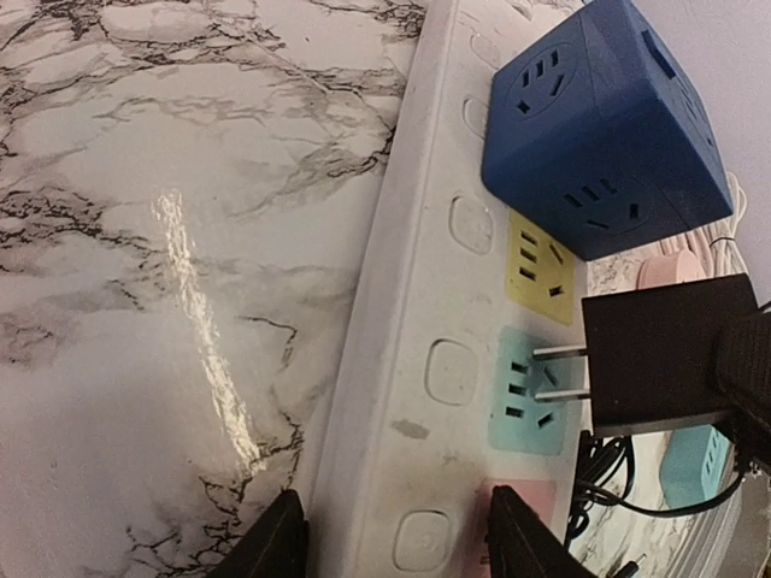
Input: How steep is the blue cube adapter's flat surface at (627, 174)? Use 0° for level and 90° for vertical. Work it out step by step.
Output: Normal (right, down, forward): x=-0.30, y=0.86, z=-0.41
Up: x=0.50, y=-0.22, z=-0.84
Result: 90°.
